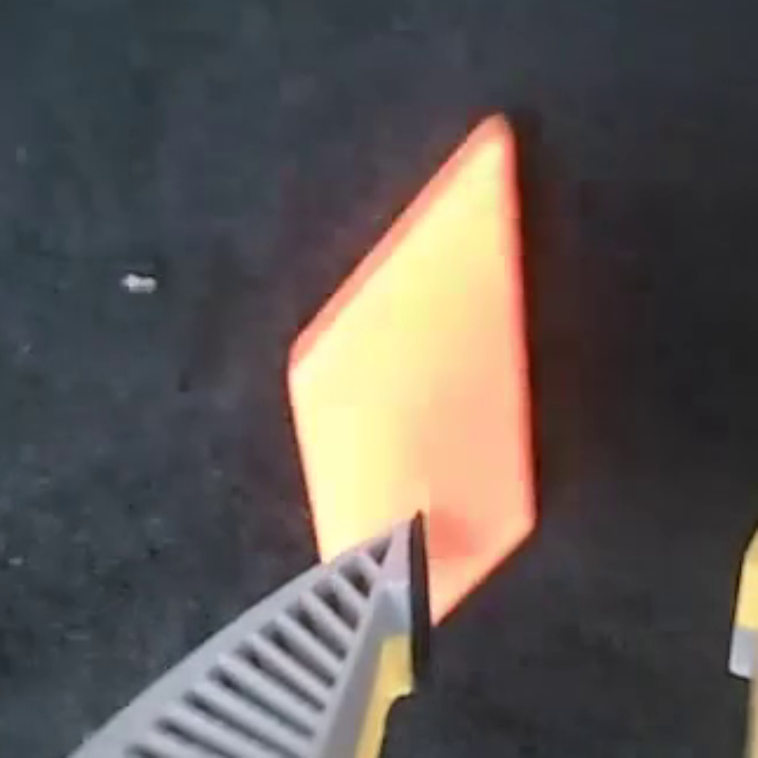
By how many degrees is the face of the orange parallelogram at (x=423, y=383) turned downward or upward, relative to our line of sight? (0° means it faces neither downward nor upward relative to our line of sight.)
Down by 25°
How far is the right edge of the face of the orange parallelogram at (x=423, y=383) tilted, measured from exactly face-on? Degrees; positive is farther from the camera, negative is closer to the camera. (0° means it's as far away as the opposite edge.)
-3
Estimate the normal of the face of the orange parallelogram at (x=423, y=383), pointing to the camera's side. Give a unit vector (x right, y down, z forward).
[-0.08, 0.42, -0.90]
